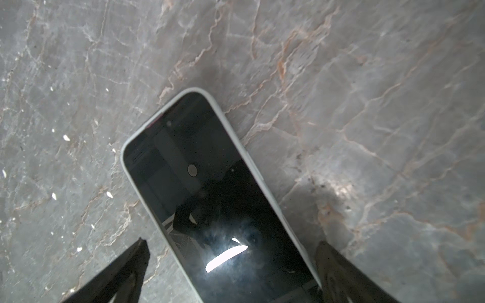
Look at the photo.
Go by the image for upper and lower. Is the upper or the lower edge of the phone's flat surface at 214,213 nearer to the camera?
The upper edge
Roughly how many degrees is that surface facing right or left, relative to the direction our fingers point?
14 degrees left
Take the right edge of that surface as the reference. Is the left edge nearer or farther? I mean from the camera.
Farther
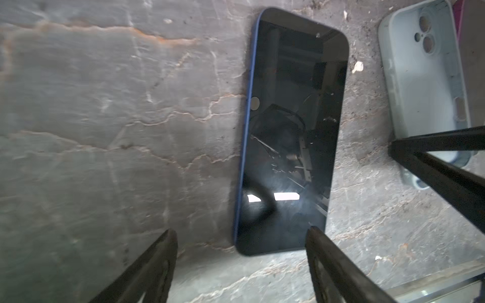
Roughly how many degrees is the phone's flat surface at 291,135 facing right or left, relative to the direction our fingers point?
18 degrees right
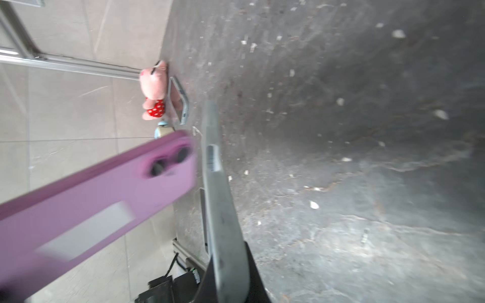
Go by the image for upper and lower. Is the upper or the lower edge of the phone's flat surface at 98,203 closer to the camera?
The upper edge
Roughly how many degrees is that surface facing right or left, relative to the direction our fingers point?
40 degrees right
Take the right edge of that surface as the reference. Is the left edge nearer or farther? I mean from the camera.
Nearer
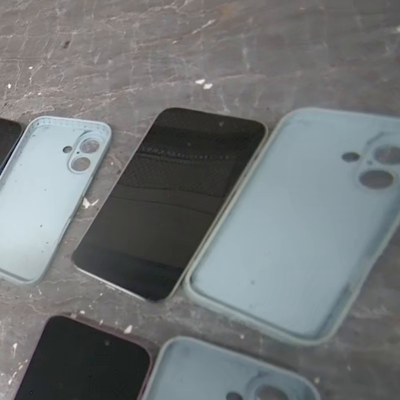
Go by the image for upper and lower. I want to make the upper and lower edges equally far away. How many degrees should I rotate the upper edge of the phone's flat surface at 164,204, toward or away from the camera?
Turn it 31 degrees toward the camera
